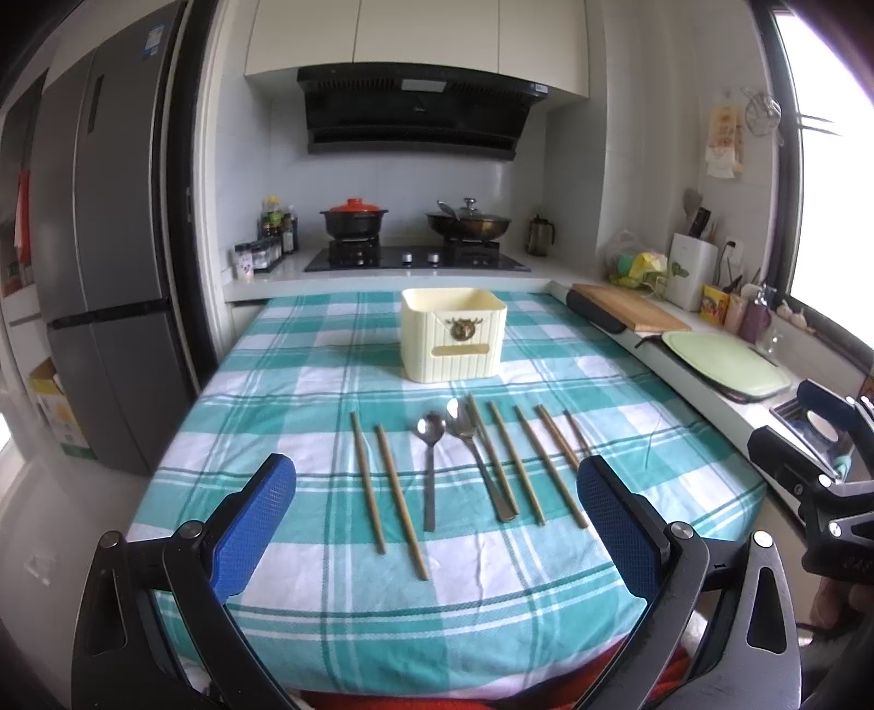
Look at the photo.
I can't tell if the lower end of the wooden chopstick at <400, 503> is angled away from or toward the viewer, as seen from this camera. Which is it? toward
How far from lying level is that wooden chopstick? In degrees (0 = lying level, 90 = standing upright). 0°
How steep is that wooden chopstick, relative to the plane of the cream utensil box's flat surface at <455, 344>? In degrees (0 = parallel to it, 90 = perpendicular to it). 86°
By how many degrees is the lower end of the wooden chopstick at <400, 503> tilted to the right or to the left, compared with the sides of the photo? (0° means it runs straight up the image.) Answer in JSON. {"direction": "right", "degrees": 17}
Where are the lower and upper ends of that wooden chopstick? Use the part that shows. <425, 580> and <378, 424>
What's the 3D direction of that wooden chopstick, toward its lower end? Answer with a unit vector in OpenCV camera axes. x=0.29, y=0.44, z=-0.85
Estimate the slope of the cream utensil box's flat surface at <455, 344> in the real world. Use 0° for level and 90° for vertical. 89°
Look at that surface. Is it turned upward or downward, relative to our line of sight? down
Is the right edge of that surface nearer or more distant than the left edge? more distant
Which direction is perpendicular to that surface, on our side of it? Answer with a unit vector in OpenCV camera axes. x=0.23, y=0.46, z=-0.86
